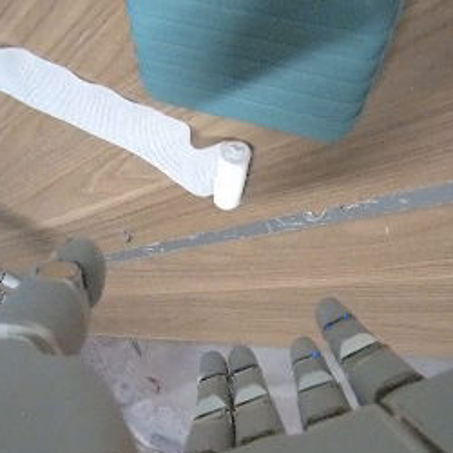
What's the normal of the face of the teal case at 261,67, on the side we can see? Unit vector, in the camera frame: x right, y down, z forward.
(-0.32, 0.78, -0.54)
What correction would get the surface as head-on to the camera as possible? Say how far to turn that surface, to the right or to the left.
Turn it right by 19°.
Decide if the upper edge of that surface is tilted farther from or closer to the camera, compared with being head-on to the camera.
Closer.
